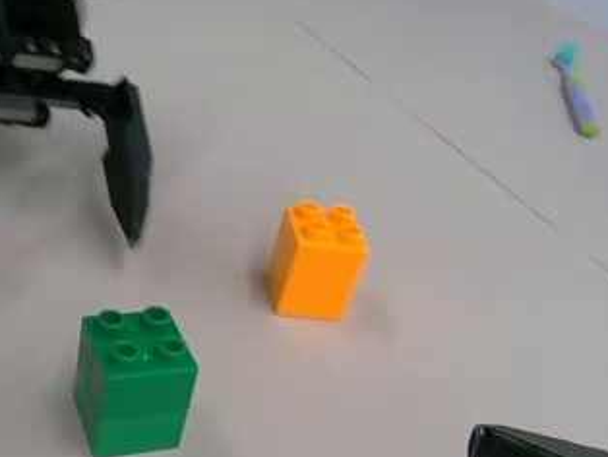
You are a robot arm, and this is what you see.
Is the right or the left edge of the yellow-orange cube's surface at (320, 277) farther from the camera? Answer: the right edge
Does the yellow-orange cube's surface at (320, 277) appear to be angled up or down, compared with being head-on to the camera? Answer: down
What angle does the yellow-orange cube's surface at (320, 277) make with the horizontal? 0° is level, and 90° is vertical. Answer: 88 degrees
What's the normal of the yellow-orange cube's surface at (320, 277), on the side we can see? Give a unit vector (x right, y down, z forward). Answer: [0.22, 0.51, -0.83]
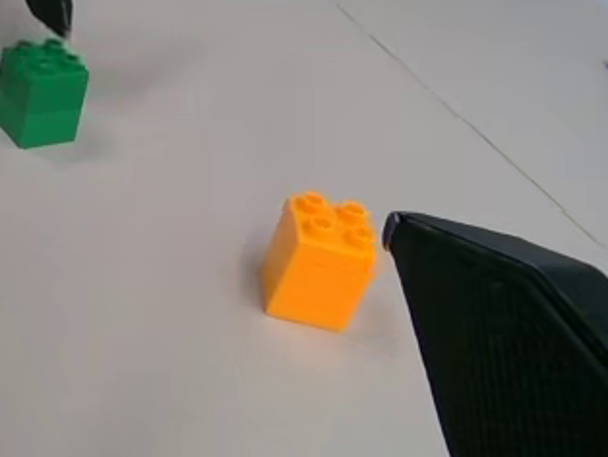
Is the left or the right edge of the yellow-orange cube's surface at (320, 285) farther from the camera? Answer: the right edge
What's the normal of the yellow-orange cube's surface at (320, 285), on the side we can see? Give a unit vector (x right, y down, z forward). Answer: [0.11, 0.57, -0.81]
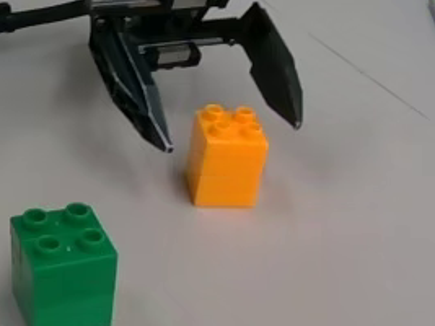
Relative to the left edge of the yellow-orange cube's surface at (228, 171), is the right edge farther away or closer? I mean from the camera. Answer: farther away
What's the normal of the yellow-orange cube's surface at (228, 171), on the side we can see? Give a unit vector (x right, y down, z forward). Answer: [0.23, 0.52, -0.82]
